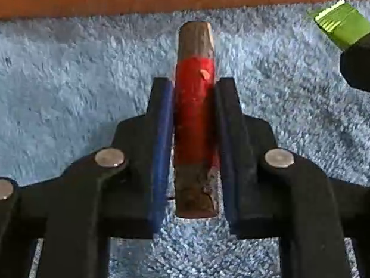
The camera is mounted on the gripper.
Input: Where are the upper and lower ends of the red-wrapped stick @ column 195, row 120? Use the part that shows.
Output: column 194, row 21 and column 196, row 218
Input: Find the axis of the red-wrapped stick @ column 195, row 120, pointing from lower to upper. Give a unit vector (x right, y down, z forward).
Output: [0.00, -0.94, 0.33]
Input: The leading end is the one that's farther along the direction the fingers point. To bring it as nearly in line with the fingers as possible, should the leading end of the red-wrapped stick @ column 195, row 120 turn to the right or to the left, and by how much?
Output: 0°
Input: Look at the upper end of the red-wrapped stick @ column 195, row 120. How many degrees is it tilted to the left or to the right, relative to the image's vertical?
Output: 1° left
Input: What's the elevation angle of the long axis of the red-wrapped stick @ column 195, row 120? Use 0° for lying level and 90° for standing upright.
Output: 2°
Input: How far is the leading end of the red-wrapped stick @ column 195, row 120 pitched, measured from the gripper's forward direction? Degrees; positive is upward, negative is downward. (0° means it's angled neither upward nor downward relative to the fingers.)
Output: 33
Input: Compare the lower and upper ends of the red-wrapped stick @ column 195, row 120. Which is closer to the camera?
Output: lower
